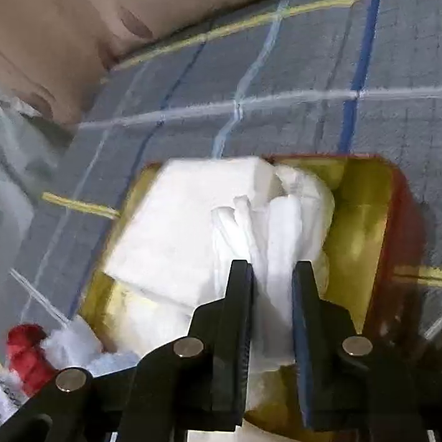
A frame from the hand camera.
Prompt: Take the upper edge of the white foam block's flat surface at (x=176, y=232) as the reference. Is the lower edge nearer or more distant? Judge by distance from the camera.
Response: nearer

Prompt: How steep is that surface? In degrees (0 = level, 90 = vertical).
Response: 8°

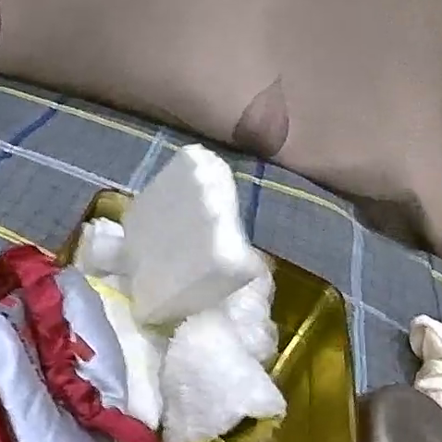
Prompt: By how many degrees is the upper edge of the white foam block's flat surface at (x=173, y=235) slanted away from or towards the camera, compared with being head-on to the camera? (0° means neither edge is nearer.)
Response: 10° away from the camera

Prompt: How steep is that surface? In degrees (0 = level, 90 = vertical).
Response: 77°

